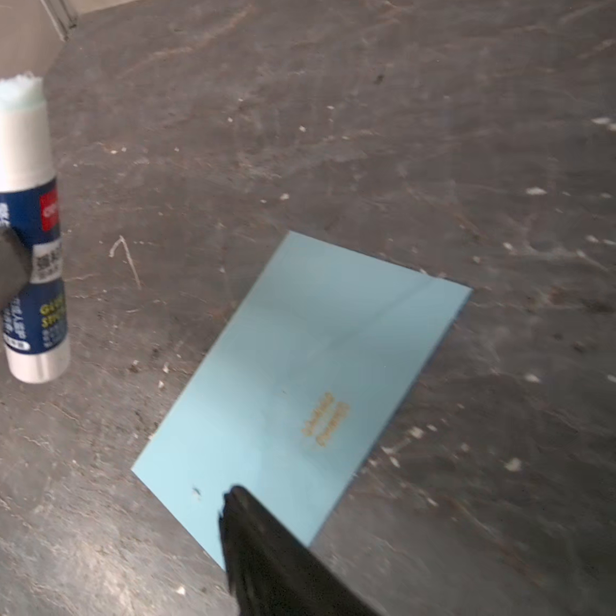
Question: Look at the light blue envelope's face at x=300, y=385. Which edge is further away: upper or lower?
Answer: The upper edge.

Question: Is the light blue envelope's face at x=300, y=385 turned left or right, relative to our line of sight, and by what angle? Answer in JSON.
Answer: {"direction": "left", "degrees": 3}

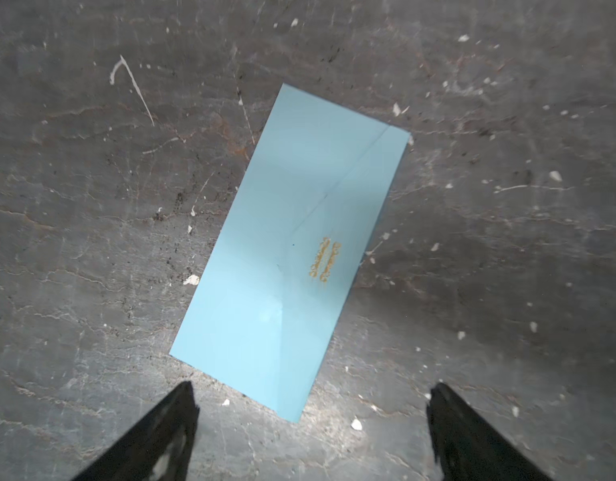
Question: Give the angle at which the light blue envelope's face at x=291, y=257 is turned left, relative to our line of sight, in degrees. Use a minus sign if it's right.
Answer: 10

